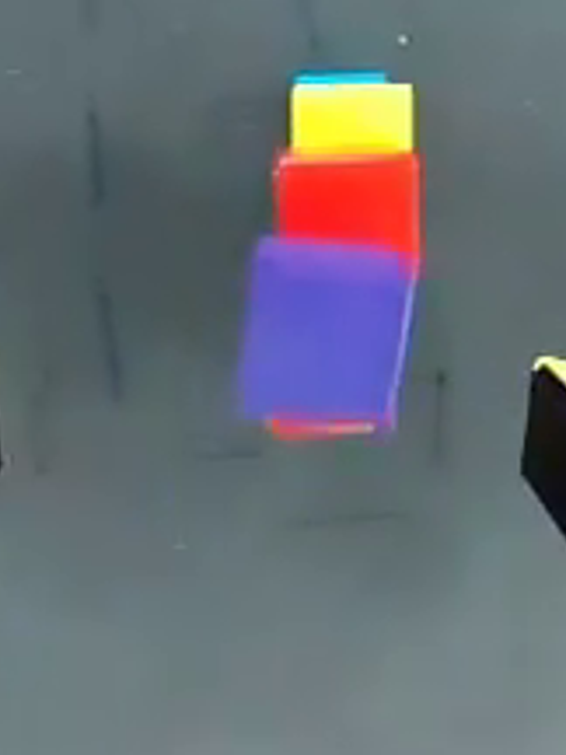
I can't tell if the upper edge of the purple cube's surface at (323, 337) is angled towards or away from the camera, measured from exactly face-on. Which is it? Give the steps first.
Normal (right, down, forward): x=-0.02, y=0.33, z=-0.95
Result: towards the camera

